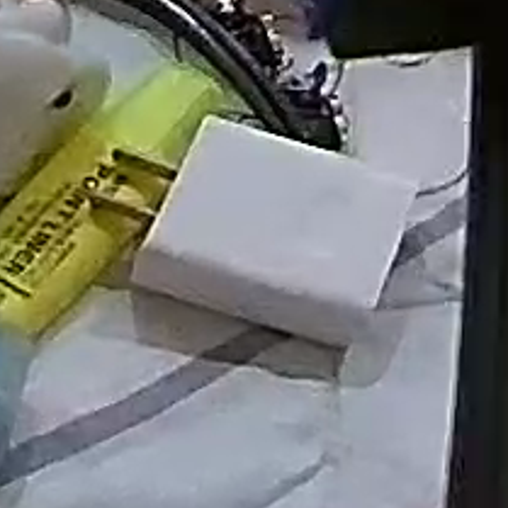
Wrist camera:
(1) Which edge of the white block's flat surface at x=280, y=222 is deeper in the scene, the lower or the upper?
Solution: Upper
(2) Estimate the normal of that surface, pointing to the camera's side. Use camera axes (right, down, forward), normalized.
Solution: x=0.14, y=-0.38, z=-0.91
